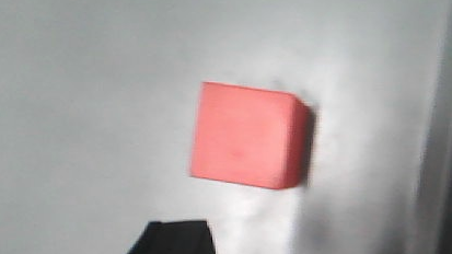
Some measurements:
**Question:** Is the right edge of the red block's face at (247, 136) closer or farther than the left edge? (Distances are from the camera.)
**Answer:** closer

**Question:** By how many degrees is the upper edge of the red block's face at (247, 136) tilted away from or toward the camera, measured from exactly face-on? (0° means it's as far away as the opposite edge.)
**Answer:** away from the camera by 7 deg

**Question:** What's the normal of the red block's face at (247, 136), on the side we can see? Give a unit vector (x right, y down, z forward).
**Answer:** (-0.28, -0.13, -0.95)

